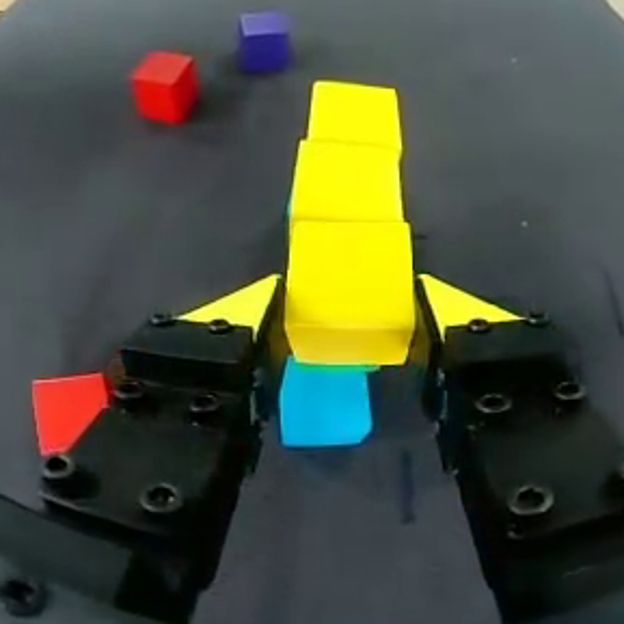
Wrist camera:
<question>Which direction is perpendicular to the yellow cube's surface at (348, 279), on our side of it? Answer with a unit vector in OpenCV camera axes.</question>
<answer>(-0.03, -0.42, -0.91)</answer>
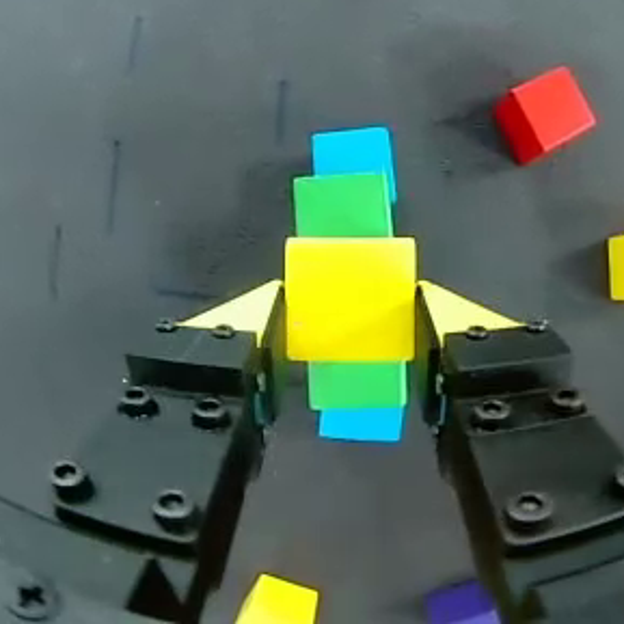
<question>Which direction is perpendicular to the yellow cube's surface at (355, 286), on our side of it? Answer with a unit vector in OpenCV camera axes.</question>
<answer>(-0.07, -0.22, -0.97)</answer>
